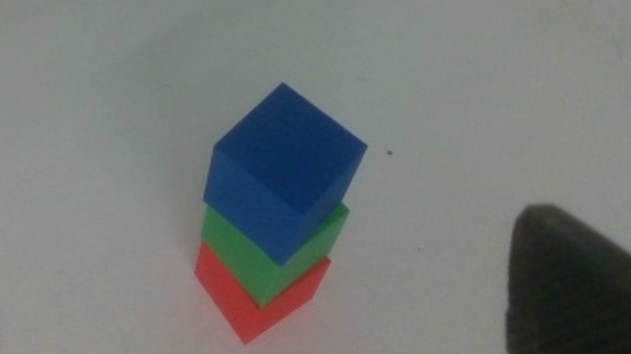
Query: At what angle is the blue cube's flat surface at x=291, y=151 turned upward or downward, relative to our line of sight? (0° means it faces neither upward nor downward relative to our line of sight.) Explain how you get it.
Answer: Normal (right, down, forward): (0.15, -0.49, -0.86)
Result: 31° upward
